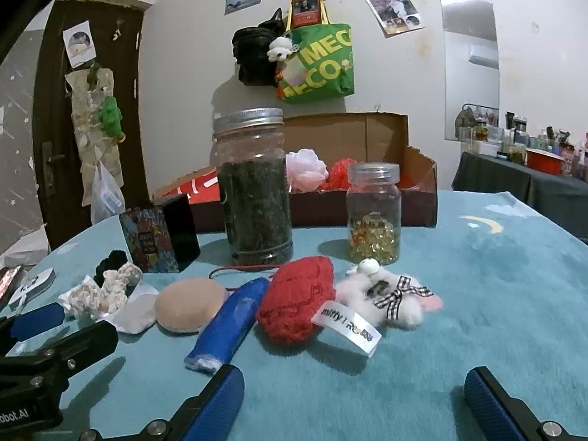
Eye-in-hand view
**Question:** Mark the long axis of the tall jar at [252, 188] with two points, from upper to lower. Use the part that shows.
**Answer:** [245, 110] and [263, 267]

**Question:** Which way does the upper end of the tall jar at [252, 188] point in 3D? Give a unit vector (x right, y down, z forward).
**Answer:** [-0.10, -0.95, -0.28]

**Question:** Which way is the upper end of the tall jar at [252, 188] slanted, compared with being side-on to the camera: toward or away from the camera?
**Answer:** Toward the camera

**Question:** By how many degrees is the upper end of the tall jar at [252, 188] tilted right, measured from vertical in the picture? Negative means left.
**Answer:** -7

